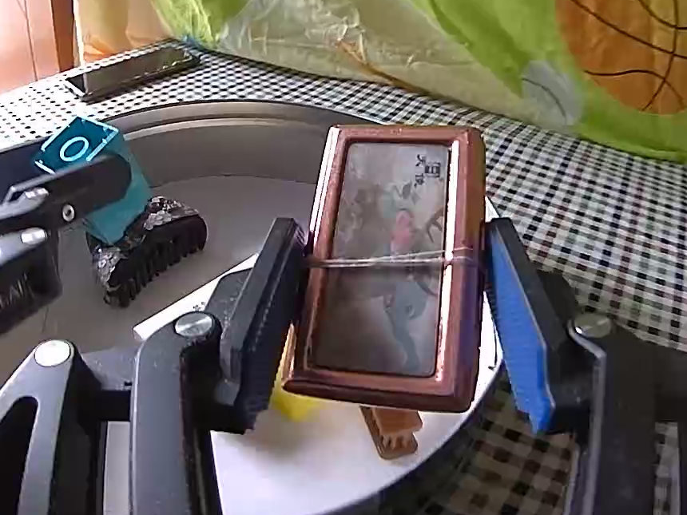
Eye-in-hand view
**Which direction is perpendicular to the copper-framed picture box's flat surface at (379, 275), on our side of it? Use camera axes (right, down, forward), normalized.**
(-0.22, -0.34, -0.91)

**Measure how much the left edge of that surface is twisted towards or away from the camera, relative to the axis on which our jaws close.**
Away by 9°

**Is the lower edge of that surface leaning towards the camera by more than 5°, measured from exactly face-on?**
Yes

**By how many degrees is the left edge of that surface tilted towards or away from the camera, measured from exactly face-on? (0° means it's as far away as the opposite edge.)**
Away by 10°

